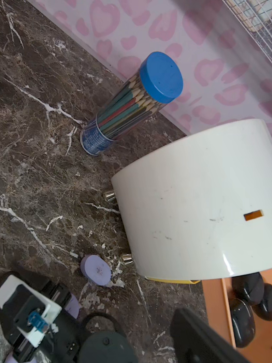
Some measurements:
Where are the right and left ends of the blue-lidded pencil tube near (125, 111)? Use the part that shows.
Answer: (175, 64) and (84, 149)
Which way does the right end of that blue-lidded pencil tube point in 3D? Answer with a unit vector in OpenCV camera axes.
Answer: (0.66, -0.30, -0.69)
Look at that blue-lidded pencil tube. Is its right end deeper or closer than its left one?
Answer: closer
